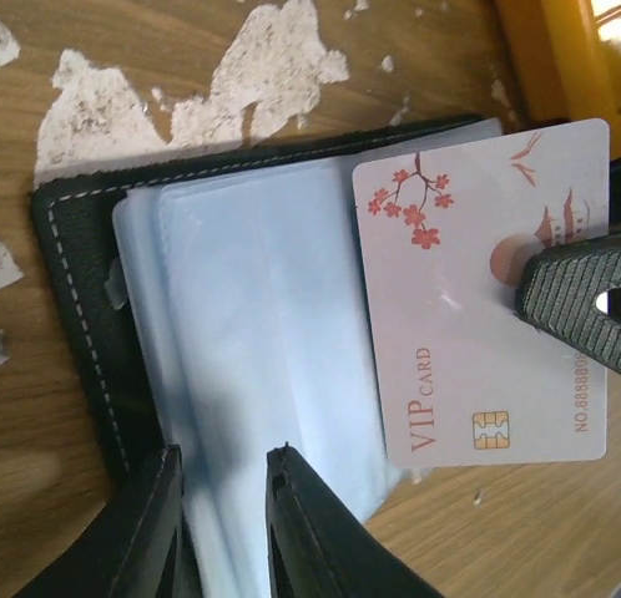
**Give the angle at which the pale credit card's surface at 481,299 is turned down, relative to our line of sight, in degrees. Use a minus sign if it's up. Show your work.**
Normal (right, down, forward): x=-0.03, y=0.28, z=-0.96
Result: 17

